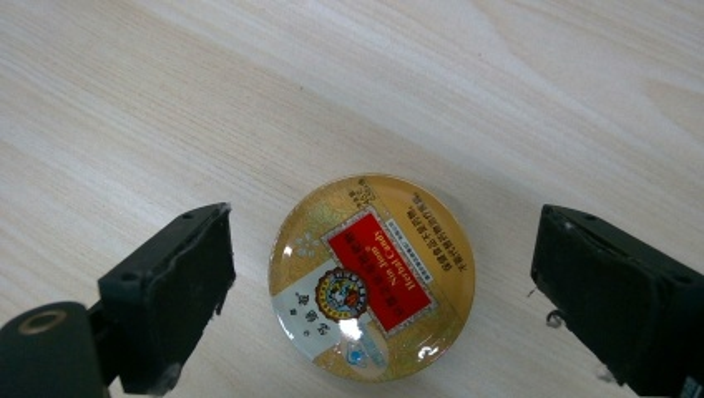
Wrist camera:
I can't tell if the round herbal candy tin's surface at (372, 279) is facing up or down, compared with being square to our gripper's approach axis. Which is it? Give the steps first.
Normal (right, down, forward): x=-0.04, y=-0.08, z=-1.00
Fingers: x=-0.01, y=-0.30, z=0.96
Result: up

